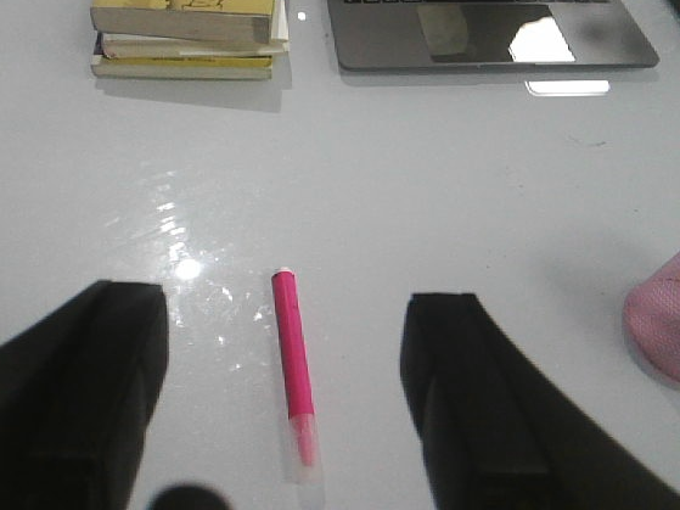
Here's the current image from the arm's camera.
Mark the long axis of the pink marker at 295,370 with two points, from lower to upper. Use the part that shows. 310,482 and 282,269
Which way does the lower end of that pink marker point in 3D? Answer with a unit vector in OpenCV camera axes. x=0.17, y=0.87, z=-0.46
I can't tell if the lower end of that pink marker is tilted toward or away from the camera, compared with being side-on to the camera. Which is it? Toward the camera
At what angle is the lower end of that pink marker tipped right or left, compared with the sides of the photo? Right by 8°
